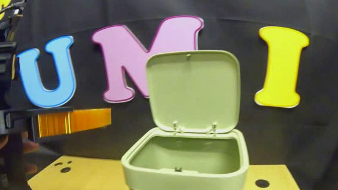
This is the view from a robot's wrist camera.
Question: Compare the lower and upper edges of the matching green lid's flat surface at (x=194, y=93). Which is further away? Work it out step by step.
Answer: Normal (right, down, forward): x=-0.29, y=0.26, z=-0.92
Result: the lower edge

